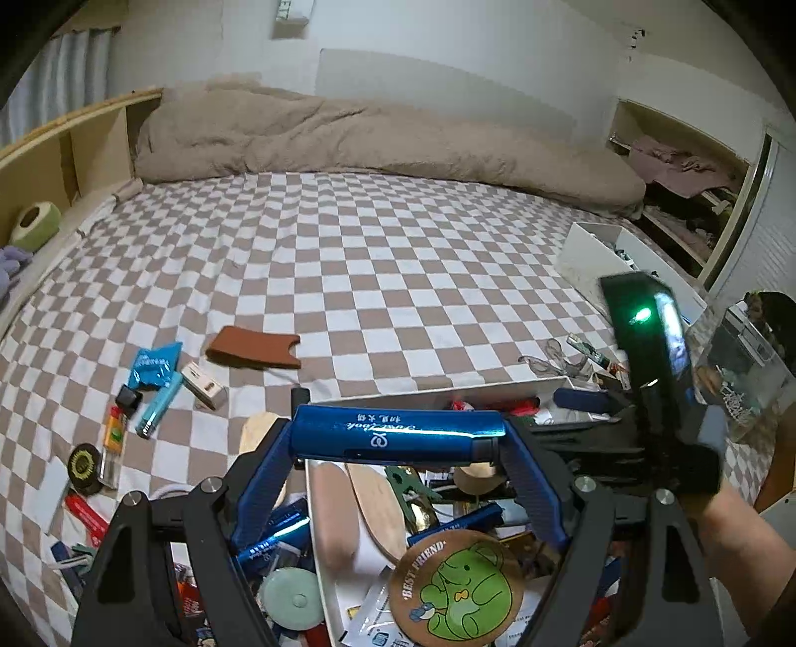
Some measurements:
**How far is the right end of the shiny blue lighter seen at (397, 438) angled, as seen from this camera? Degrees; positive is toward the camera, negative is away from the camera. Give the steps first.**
Ends: right (505, 438); left (289, 430)
Axis, left to right (right, down, forward): (1.00, 0.05, 0.02)
Result: -2

